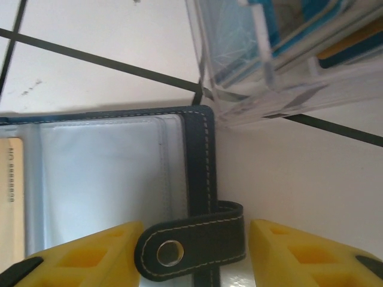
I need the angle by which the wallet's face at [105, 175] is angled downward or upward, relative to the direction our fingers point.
27° up.

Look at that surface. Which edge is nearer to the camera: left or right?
Right.

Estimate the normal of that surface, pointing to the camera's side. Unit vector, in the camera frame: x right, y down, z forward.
x=-0.16, y=-0.01, z=-0.99

